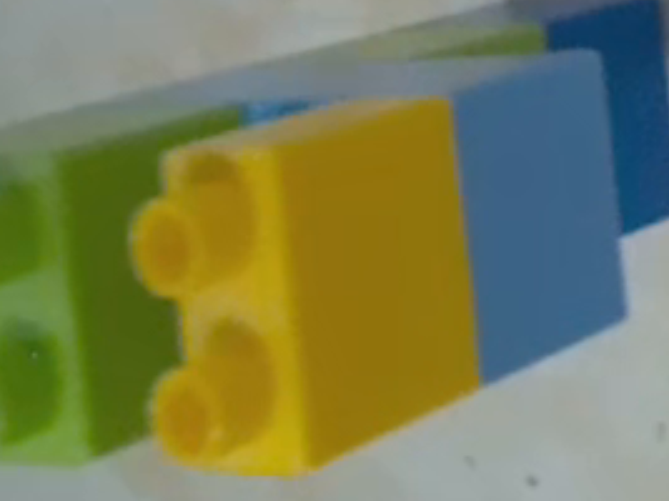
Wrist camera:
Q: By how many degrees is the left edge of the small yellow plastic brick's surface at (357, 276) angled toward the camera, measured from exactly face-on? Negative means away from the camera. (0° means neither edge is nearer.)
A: 35
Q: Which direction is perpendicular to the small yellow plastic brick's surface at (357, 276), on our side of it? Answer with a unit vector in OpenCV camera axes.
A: x=0.57, y=0.10, z=-0.82
